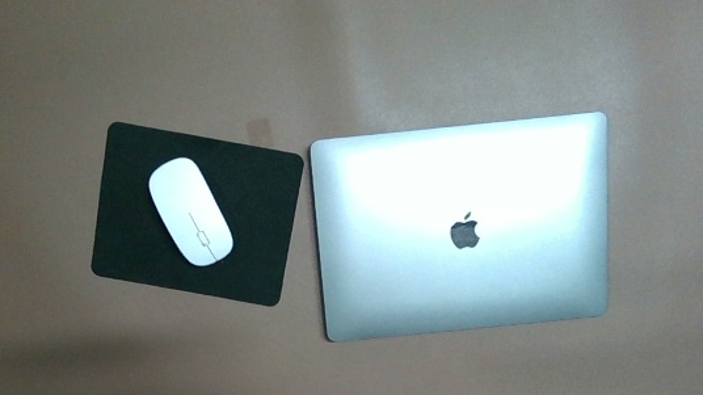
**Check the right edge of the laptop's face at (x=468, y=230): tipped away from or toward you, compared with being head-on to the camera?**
Away.

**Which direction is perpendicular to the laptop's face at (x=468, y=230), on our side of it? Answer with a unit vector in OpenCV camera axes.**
[0.11, -0.07, -0.99]

